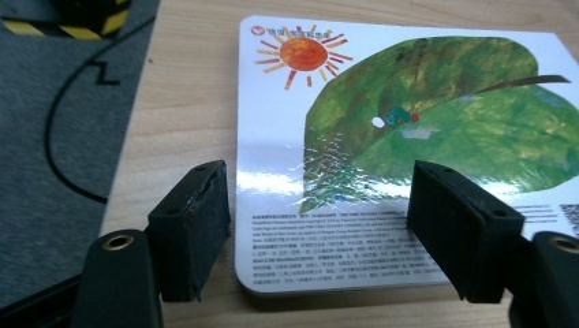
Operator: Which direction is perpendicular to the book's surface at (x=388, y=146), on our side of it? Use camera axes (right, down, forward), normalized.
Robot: (0.10, -0.46, -0.88)
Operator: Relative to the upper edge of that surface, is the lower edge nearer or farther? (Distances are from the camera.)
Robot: Nearer
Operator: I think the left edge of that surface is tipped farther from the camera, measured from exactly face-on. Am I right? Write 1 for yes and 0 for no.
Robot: 0
